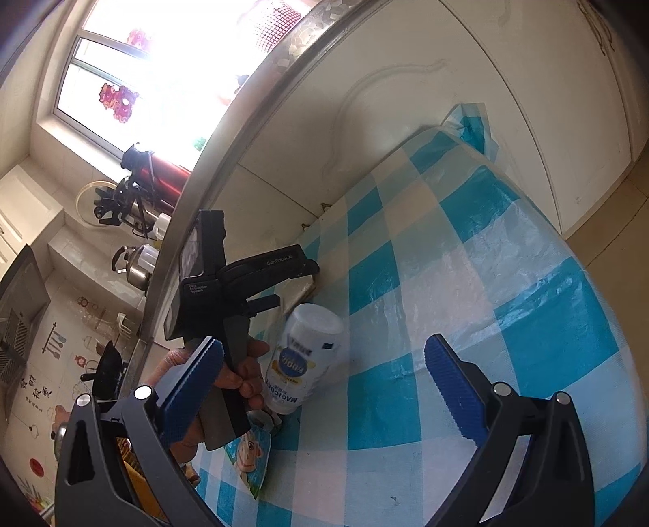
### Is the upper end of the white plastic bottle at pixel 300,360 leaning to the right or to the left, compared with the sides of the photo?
to the right

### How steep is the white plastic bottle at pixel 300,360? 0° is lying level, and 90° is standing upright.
14°

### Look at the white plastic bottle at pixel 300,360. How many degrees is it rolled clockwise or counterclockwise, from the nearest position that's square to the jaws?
clockwise by 22°

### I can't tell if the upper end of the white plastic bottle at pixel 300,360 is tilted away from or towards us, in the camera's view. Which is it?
towards us

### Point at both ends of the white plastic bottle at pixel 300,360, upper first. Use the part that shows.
324,307 and 277,413

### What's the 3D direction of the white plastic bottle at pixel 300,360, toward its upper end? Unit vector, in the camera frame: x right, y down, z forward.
x=0.38, y=-0.91, z=-0.16

